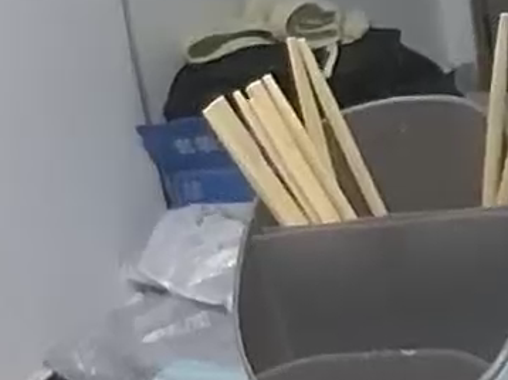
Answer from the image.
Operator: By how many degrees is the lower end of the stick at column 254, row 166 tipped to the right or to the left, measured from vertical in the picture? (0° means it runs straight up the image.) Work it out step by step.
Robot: Ends: lower column 298, row 229; upper column 212, row 102
Result: 34 degrees right.
